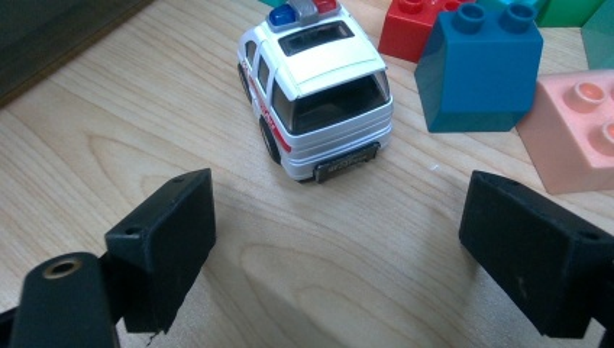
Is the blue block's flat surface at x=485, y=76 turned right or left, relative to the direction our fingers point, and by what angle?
1° left

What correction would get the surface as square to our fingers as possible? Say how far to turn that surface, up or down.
0°

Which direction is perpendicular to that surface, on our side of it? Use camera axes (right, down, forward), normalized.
[-0.02, 0.30, -0.95]

